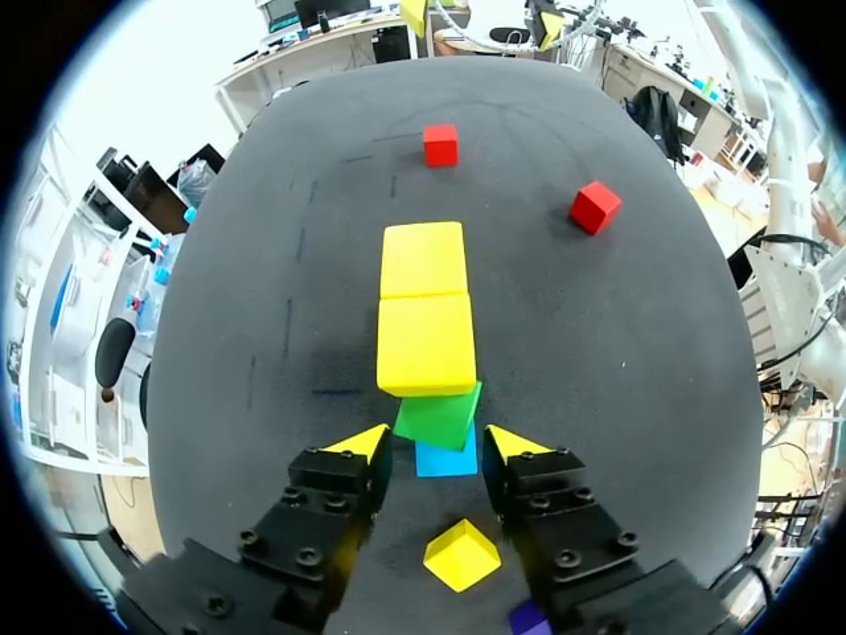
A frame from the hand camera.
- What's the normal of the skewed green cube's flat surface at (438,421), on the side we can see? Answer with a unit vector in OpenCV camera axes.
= [-0.14, -0.37, -0.92]
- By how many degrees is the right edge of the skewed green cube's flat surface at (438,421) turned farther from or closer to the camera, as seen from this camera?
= 5° closer.
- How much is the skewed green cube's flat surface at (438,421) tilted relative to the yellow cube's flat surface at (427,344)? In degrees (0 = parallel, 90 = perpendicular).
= 2°.
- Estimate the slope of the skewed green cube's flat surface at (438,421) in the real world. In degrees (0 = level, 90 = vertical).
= 2°.
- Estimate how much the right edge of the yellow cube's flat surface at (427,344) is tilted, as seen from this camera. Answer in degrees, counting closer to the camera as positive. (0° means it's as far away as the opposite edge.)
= 6
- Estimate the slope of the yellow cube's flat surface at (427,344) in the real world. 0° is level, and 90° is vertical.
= 2°.
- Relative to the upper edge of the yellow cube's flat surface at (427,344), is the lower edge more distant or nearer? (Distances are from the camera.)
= Nearer.
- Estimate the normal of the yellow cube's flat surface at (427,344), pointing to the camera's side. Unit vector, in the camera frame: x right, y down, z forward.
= [-0.11, -0.39, -0.91]
